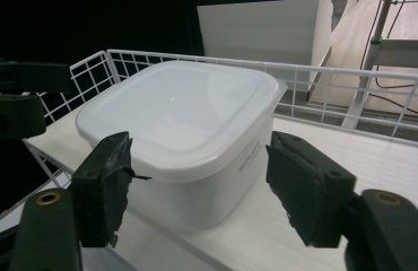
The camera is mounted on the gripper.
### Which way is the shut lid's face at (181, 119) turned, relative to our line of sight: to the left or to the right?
left

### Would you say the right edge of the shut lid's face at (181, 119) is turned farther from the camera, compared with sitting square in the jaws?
no

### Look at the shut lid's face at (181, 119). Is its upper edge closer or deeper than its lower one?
deeper

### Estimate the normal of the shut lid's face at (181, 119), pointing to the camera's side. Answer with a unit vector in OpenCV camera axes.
x=-0.11, y=-0.78, z=-0.62

